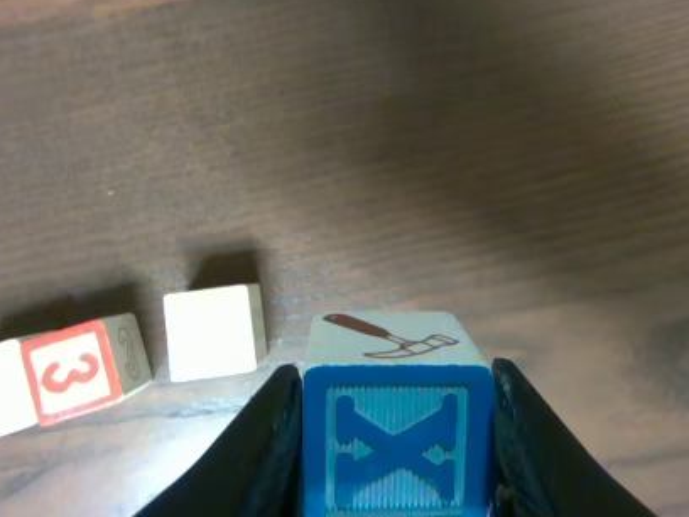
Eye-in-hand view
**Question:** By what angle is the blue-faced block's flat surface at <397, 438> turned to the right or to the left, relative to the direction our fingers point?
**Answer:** To the right by 5 deg

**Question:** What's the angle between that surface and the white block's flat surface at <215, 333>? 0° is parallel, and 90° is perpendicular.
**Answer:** 2 deg

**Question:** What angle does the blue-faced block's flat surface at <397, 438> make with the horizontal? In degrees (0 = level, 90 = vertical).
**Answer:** 2 deg

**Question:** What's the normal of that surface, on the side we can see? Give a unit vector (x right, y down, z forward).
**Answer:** x=-0.01, y=0.01, z=-1.00

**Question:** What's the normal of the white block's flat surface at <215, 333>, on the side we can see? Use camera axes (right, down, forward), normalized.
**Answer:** x=-0.02, y=-0.03, z=-1.00

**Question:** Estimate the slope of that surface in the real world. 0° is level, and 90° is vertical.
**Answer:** 0 deg

